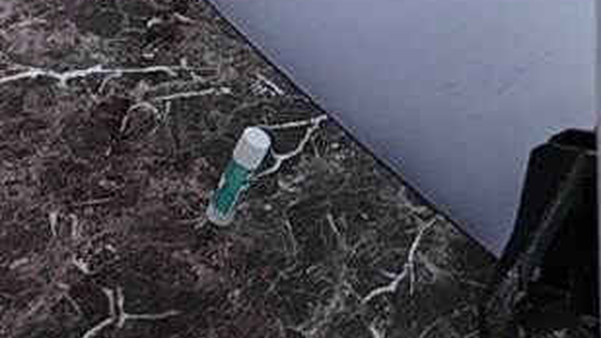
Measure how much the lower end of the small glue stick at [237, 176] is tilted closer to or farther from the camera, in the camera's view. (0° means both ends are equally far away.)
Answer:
Farther from the camera by 36°.
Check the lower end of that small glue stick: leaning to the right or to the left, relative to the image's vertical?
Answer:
To the left.
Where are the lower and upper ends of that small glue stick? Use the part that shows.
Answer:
[212, 224] and [262, 129]
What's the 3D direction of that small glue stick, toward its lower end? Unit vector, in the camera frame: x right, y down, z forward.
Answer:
x=-0.45, y=0.72, z=0.53
